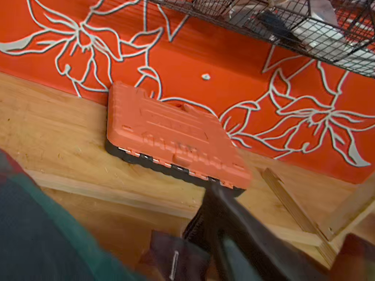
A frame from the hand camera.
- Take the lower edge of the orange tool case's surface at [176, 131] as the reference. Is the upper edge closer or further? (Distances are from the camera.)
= Further.
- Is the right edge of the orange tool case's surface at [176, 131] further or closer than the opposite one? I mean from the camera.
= Further.
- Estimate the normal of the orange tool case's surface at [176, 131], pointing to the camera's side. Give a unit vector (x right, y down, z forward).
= (0.46, -0.75, -0.48)
